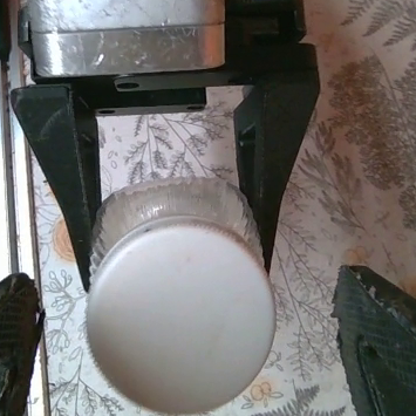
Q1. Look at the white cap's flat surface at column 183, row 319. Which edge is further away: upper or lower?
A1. The lower edge

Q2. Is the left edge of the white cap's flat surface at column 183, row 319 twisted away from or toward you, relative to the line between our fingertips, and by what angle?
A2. 0 degrees

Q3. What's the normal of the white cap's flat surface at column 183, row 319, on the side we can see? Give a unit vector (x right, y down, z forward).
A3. x=0.05, y=0.22, z=-0.97

